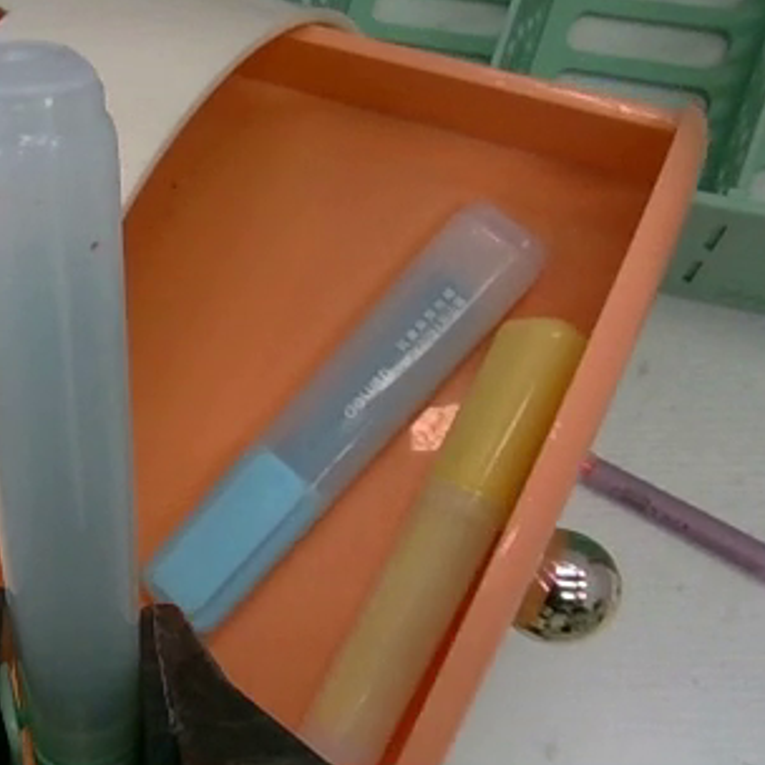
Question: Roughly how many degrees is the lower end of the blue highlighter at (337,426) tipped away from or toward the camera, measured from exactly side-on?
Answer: 6° toward

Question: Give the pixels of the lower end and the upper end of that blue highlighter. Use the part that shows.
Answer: (177,613) and (512,221)

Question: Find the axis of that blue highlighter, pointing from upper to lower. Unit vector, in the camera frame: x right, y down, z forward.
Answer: x=-0.63, y=0.76, z=-0.16

